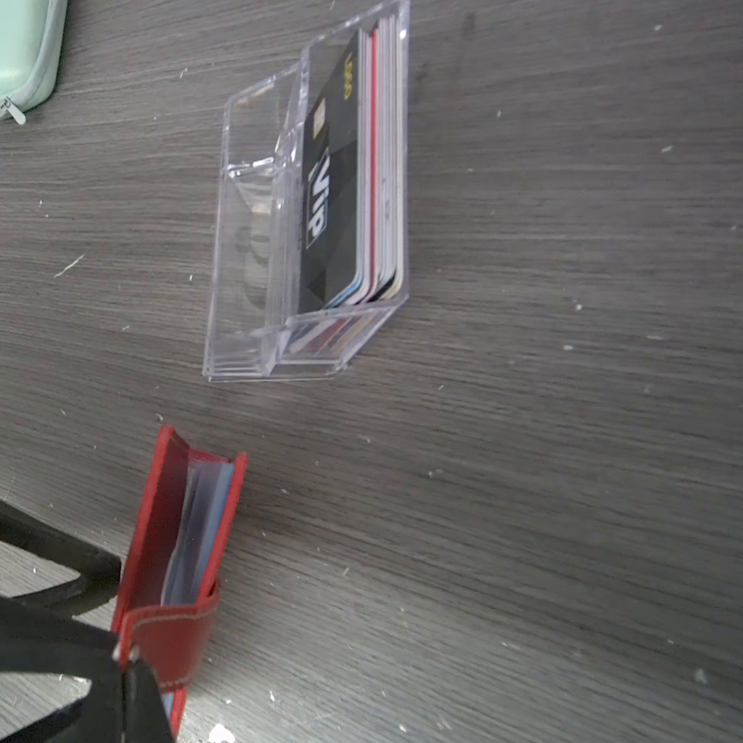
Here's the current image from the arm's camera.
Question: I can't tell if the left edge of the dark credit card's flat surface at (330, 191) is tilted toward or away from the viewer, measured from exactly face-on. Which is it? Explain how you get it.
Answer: Normal (right, down, forward): x=-0.73, y=-0.16, z=-0.66
Result: Away from the viewer

